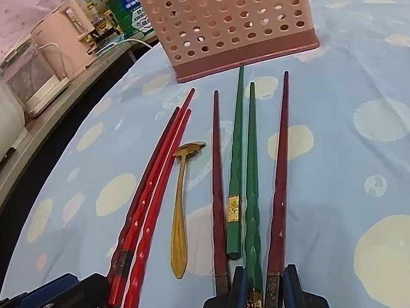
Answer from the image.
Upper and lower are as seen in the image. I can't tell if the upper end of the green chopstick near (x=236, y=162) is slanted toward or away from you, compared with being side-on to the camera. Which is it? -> away
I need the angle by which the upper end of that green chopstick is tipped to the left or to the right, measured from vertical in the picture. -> right by 3°
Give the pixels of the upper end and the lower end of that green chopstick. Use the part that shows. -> (x=242, y=65) and (x=233, y=259)
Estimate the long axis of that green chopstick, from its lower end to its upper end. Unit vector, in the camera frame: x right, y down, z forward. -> (0.11, -0.66, 0.74)
